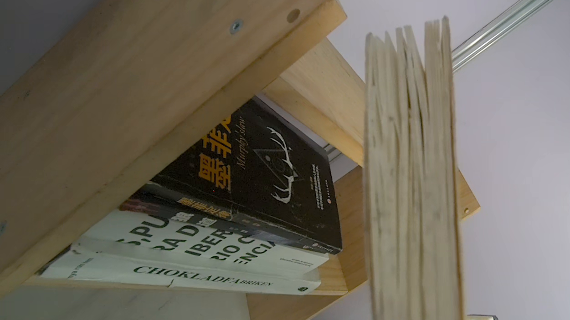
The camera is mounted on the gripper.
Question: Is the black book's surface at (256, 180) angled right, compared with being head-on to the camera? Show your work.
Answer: Normal (right, down, forward): x=0.72, y=-0.44, z=-0.54
Result: yes

